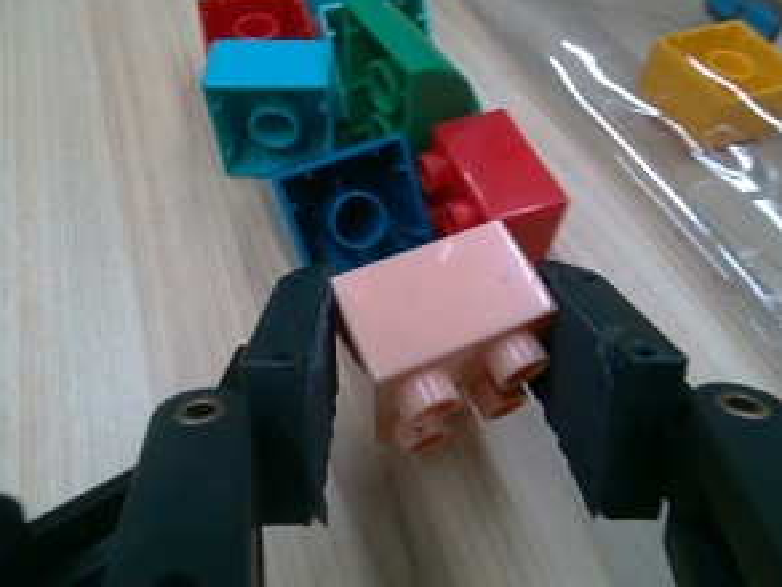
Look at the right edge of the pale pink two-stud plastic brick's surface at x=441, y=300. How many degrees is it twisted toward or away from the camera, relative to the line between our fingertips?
away from the camera by 2 deg
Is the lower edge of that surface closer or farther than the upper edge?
closer
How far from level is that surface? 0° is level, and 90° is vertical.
3 deg
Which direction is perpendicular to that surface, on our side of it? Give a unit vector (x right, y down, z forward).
[0.05, -0.49, -0.87]
